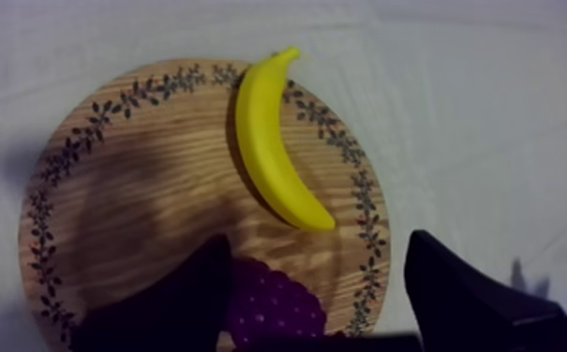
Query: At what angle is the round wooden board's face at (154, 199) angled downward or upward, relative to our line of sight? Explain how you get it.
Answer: Normal (right, down, forward): (0.29, -0.14, -0.95)
Result: Upward by 4°.
